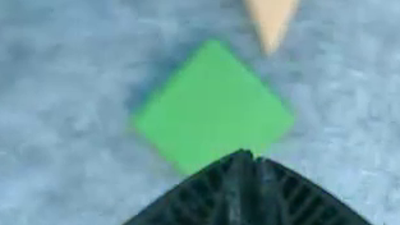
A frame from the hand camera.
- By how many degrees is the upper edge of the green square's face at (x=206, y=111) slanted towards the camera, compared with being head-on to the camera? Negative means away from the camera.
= 15
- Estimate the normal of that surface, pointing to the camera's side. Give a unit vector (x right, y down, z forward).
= (-0.05, 0.26, -0.97)
